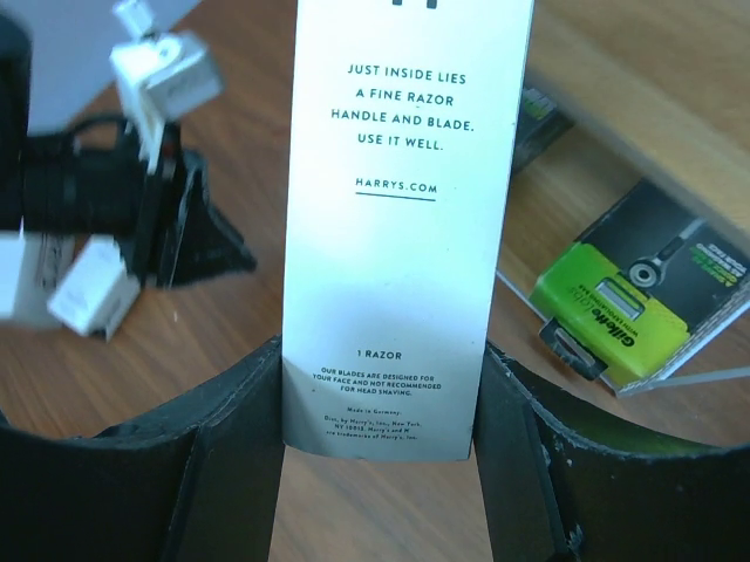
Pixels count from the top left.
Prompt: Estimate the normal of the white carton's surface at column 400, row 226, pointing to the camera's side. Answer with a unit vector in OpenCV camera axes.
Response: x=-0.01, y=0.16, z=-0.99

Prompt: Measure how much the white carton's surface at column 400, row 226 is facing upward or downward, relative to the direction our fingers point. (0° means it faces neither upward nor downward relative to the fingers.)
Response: 40° up

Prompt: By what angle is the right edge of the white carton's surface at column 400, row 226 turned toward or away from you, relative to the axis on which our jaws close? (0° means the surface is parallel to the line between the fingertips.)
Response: 0°

